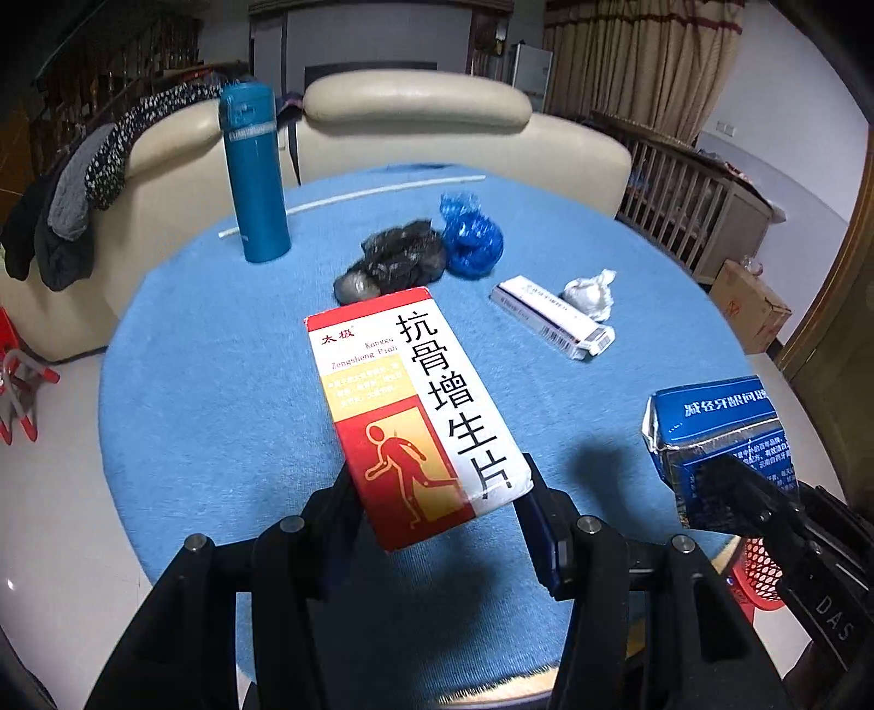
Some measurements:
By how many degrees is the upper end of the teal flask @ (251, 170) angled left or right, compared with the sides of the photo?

11 degrees left.

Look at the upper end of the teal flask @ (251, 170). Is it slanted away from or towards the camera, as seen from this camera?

Towards.

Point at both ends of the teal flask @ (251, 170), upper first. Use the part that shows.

(239, 81) and (273, 260)

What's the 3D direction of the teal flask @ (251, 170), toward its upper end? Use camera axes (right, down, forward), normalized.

(0.06, -0.66, -0.75)

